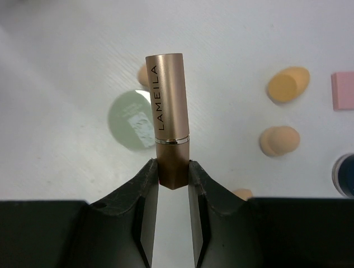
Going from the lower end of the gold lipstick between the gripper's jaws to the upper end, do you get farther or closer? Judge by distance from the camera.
closer
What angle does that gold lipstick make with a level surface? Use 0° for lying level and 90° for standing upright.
18°
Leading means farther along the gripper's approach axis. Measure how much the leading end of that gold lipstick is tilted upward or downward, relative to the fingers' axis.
56° up
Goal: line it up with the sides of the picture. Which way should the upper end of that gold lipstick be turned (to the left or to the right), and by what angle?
turn it 5° right
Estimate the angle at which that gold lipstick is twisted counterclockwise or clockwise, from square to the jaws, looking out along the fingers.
5° CCW
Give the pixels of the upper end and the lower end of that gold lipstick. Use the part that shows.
(165,54) and (176,188)
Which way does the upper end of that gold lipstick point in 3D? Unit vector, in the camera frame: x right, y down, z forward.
(-0.08, -0.96, -0.27)
